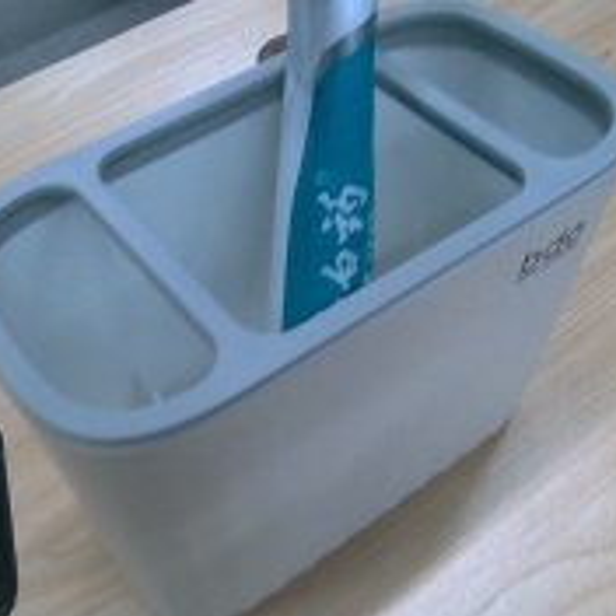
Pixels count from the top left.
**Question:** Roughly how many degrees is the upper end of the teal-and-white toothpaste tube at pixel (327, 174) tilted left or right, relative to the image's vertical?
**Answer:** right by 1°

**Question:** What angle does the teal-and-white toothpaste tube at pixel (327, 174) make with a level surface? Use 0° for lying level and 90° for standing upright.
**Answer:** 53°

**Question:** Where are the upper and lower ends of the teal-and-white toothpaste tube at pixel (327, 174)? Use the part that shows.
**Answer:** (331, 1) and (323, 328)

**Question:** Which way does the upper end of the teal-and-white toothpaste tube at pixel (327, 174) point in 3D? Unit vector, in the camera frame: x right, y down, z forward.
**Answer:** (0.01, -0.98, -0.20)

